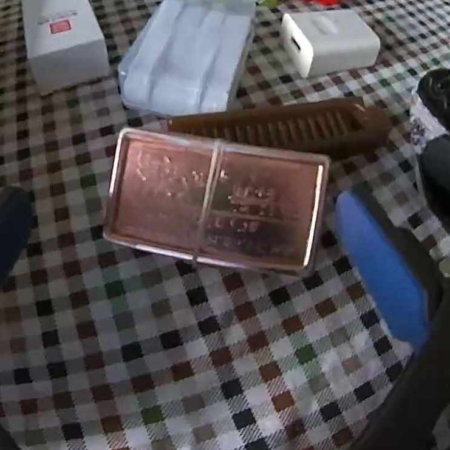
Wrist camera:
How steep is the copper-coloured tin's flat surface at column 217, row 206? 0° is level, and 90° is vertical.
32 degrees

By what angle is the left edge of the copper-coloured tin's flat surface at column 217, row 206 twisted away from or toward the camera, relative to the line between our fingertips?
10 degrees away

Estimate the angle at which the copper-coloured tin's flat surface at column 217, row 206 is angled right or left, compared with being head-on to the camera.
4 degrees left

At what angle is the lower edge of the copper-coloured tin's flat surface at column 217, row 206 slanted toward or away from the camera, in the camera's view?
4 degrees away

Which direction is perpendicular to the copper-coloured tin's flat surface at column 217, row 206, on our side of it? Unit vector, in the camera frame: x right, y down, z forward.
[-0.05, 0.12, -0.99]

